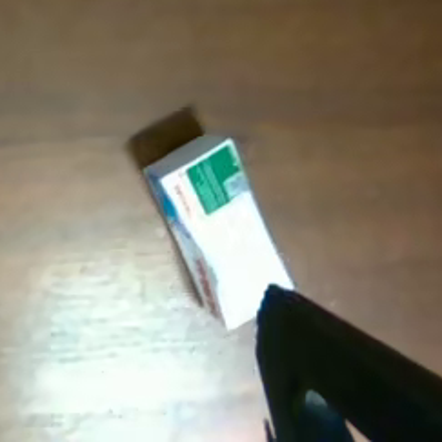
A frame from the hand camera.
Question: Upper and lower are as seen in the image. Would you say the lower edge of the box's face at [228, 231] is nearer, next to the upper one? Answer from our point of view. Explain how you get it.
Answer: Normal (right, down, forward): x=0.56, y=0.30, z=-0.77
Result: no

